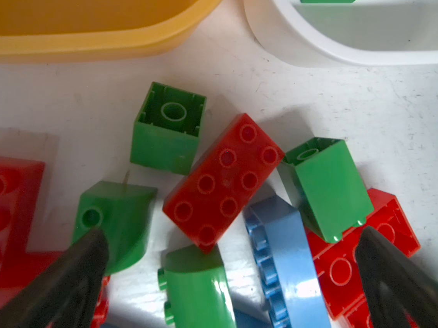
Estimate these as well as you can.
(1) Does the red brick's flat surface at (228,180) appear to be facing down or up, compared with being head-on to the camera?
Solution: Down
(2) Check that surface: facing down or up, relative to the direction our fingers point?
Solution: Up
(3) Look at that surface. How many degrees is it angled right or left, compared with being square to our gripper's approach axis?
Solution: Right by 12°
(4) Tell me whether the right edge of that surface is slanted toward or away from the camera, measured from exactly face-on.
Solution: Away from the camera
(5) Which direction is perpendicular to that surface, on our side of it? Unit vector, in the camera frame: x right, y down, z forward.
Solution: (0.15, 0.13, -0.98)
